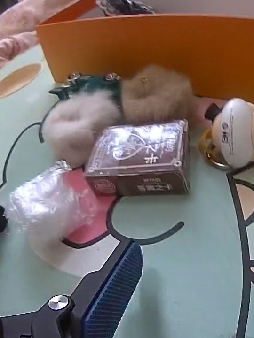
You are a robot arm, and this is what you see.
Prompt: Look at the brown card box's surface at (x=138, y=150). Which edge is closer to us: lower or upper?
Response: Lower.

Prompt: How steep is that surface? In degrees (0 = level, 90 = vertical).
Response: 3 deg.

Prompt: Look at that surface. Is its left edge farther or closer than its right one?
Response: Farther.

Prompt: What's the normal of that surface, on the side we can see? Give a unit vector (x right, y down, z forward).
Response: (-0.31, -0.63, -0.71)

